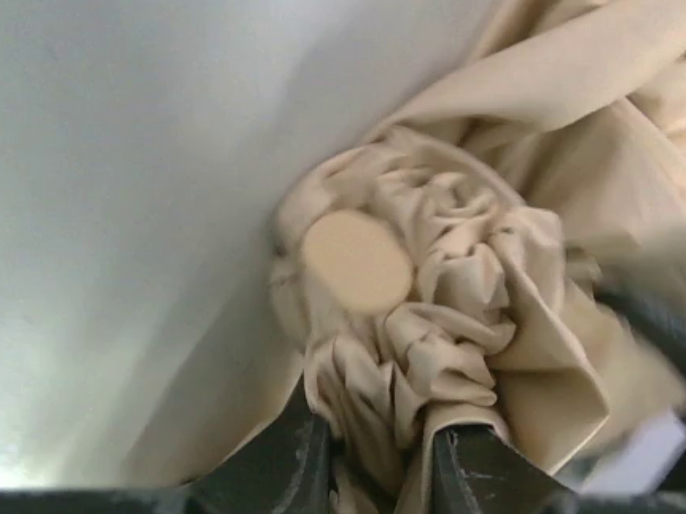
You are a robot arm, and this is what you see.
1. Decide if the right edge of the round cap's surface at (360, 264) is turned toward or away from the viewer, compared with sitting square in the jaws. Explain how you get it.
Normal (right, down, forward): [0.14, -0.30, -0.94]
Line between the fingertips: [1.00, -0.01, -0.08]
Result: Away from the viewer.
